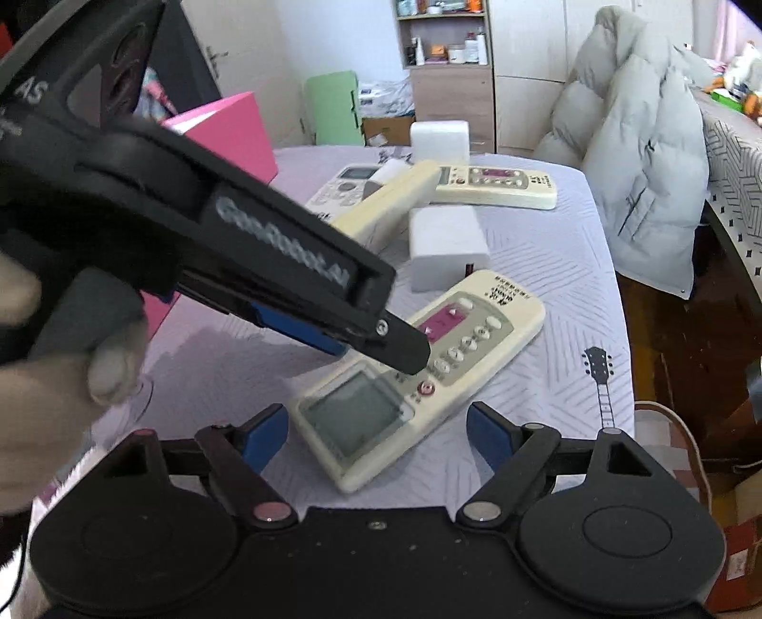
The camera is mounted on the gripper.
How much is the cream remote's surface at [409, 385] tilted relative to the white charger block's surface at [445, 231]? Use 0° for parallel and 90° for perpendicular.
3 deg

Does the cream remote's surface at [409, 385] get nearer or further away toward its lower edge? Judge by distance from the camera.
nearer

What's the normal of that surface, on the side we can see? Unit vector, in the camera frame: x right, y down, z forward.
(-0.16, -0.67, -0.72)

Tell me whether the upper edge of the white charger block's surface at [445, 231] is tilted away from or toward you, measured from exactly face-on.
away

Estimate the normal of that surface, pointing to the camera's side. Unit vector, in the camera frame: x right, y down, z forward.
(-0.11, -0.68, -0.73)

